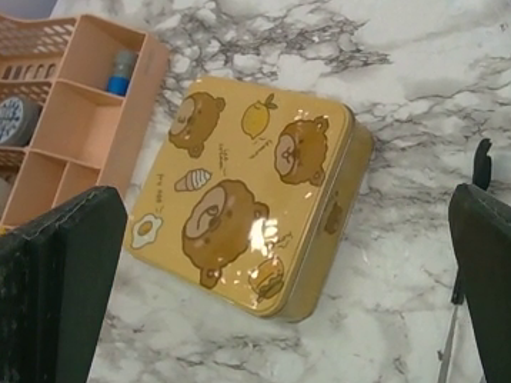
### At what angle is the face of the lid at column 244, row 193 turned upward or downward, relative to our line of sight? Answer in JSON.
{"direction": "up", "degrees": 20}

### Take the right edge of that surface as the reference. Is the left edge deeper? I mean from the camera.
yes

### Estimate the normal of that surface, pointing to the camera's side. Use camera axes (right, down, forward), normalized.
[-0.51, -0.29, -0.81]

